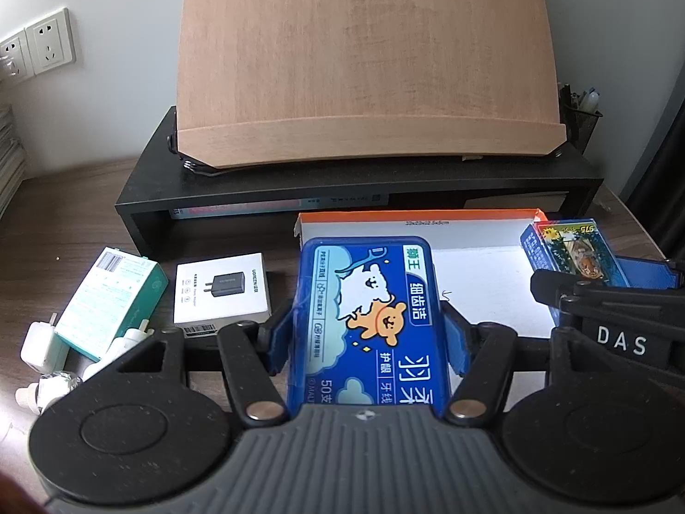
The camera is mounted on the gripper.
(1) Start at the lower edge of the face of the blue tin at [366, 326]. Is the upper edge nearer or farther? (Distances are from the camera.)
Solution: farther
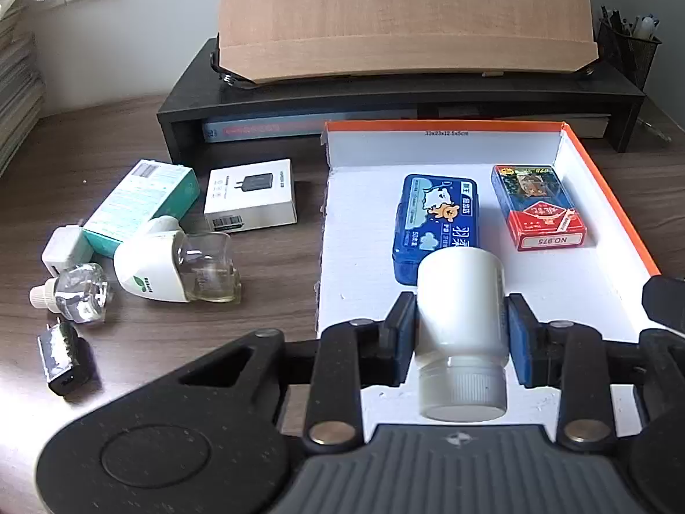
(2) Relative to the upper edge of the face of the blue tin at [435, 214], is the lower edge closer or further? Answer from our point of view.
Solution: closer
